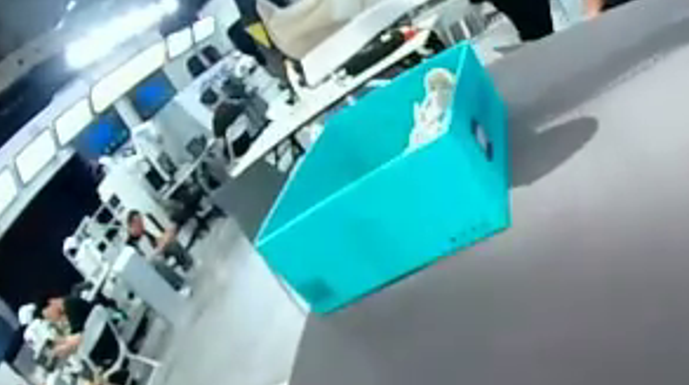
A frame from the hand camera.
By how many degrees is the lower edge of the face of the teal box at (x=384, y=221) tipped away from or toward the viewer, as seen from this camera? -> Away from the viewer by 37°
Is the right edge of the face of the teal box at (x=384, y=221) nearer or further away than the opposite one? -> Nearer
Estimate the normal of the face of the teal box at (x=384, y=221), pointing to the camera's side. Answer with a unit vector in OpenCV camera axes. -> x=-0.21, y=0.55, z=-0.81
